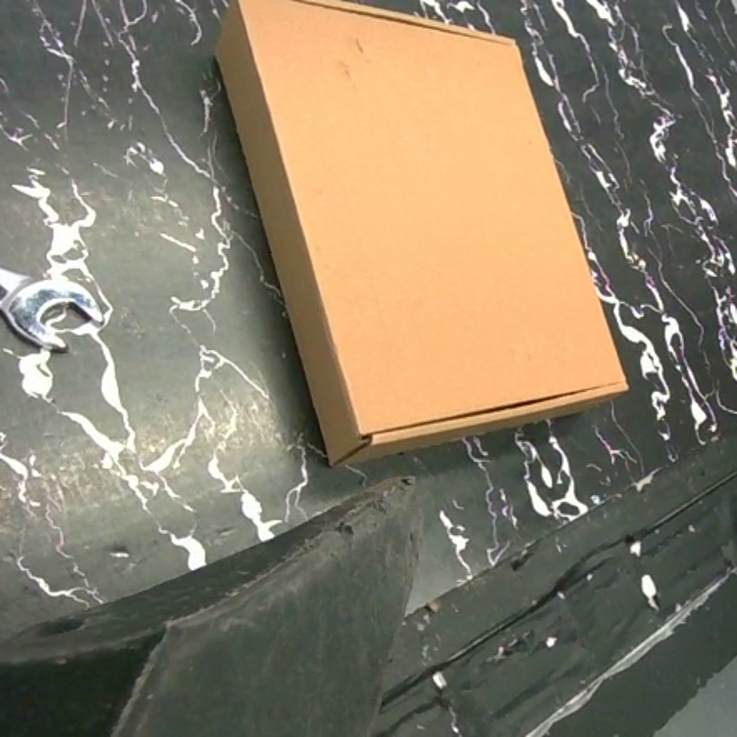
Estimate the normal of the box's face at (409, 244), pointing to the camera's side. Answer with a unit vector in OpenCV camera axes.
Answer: x=0.33, y=-0.31, z=-0.89
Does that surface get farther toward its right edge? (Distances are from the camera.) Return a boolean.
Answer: true
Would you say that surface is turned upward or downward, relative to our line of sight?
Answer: up
